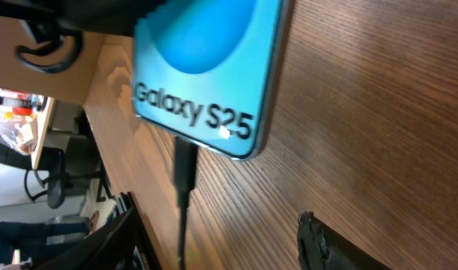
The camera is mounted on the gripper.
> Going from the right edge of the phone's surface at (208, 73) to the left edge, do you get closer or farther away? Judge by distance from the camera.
farther away
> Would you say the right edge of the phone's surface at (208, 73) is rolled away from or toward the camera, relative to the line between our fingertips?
toward
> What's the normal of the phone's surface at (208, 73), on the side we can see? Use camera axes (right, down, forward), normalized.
(-0.59, 0.18, -0.79)
